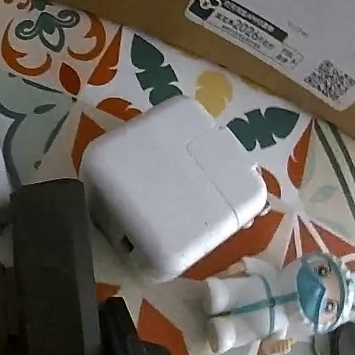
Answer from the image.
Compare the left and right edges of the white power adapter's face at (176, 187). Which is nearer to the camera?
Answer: Left.
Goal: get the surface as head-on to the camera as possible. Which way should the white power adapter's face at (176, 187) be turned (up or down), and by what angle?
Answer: Turn it 22 deg down.
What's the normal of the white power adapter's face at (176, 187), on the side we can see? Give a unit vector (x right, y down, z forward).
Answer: [0.26, -0.39, -0.89]
